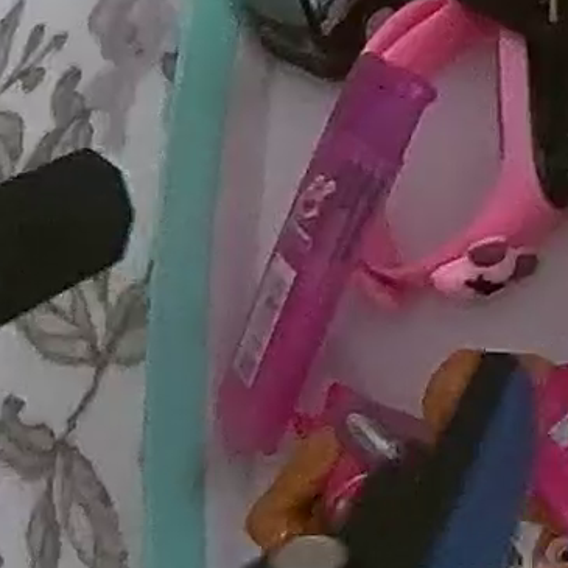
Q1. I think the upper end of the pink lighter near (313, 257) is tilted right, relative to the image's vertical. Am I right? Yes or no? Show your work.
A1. Ends: upper (396, 64); lower (241, 453)
Result: yes

